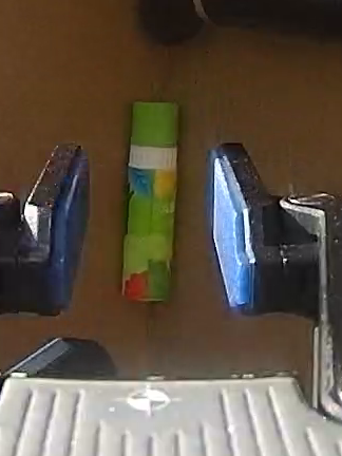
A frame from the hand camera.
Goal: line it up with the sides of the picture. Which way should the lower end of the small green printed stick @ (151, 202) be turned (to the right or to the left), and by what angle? Turn it 2 degrees right.
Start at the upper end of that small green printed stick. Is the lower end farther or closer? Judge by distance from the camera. Farther.
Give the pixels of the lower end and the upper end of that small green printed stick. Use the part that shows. (148, 303) and (154, 101)
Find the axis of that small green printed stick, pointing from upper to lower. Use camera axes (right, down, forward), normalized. x=-0.03, y=0.97, z=0.22
